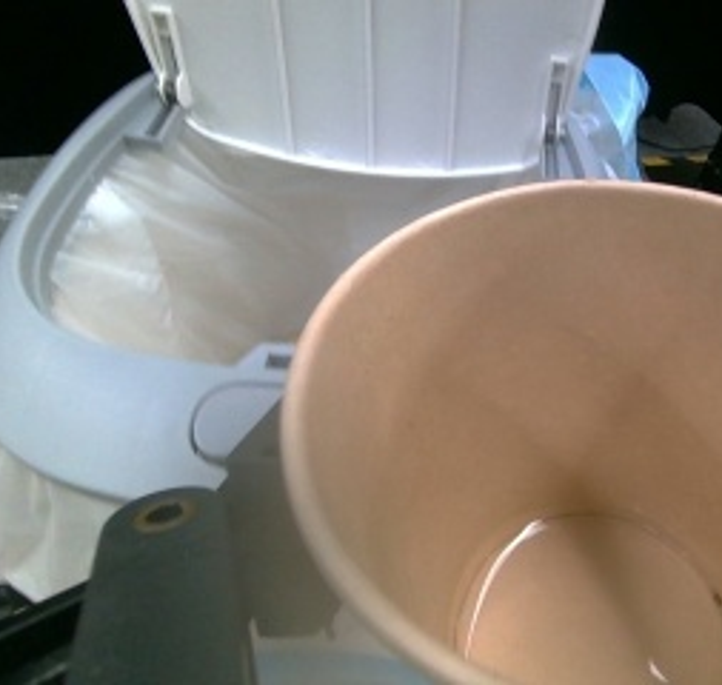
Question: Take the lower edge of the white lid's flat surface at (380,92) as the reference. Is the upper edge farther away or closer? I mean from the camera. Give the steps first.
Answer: Normal (right, down, forward): [-0.17, 0.66, -0.73]
Result: closer

